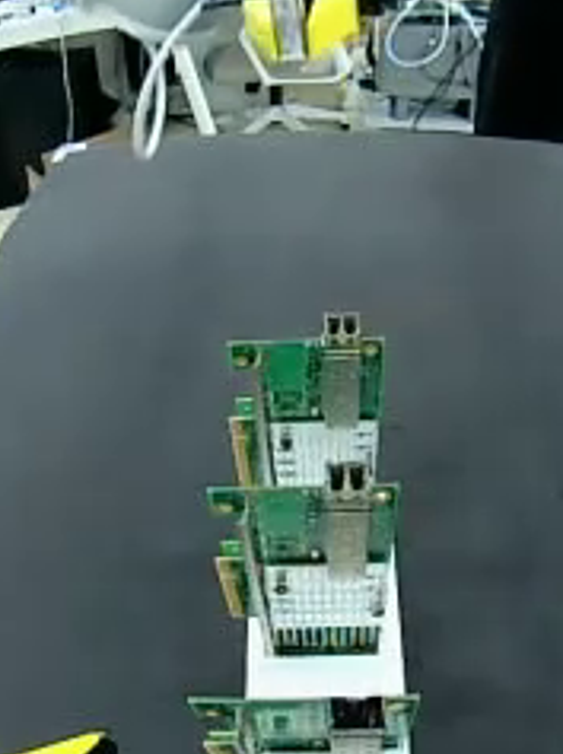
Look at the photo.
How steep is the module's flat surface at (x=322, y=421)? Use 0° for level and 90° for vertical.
87°

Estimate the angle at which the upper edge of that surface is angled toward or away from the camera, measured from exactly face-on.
44° toward

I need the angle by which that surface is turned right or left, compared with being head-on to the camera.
4° left

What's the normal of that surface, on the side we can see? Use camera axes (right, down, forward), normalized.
(-0.09, 0.65, -0.75)

